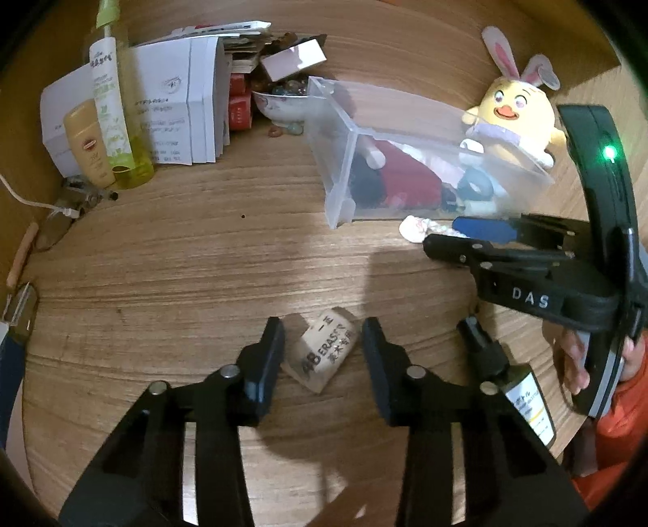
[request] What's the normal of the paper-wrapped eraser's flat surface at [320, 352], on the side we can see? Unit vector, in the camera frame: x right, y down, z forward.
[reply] x=0.06, y=-0.54, z=-0.84
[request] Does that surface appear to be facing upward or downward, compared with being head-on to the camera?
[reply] Up.
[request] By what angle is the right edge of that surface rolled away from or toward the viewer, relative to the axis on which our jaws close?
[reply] 2 degrees away.
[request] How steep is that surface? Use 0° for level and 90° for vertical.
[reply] 6 degrees.
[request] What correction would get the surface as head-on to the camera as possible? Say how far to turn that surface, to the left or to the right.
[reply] Turn it 3 degrees left.
